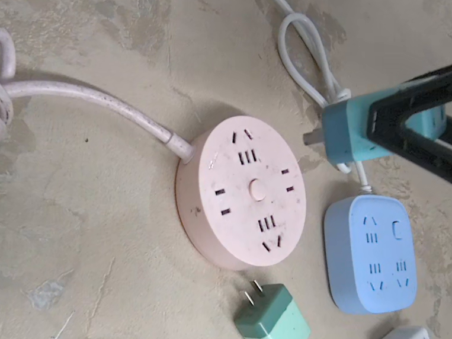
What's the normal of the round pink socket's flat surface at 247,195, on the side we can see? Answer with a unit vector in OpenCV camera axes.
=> (0.61, -0.28, -0.74)
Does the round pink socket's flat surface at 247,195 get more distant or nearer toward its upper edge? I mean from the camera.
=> more distant
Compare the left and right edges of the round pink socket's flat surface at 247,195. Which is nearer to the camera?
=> left
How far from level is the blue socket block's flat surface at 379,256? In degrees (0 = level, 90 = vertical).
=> 1°
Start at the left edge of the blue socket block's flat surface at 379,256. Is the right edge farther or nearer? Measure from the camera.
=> farther
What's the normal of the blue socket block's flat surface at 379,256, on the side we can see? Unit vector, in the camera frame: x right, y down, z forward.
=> (0.60, -0.28, -0.75)
